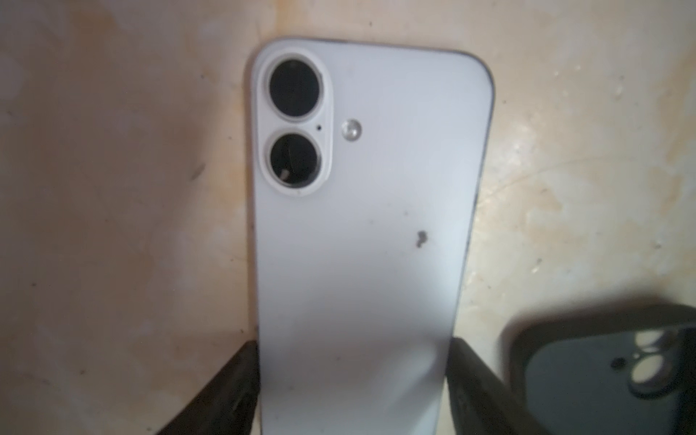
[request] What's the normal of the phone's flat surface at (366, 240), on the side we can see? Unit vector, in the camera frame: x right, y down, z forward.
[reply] [0.00, 0.23, -0.97]
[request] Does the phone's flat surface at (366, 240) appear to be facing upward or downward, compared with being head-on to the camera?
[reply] Downward
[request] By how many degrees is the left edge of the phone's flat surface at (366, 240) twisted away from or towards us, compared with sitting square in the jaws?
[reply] 1° towards us
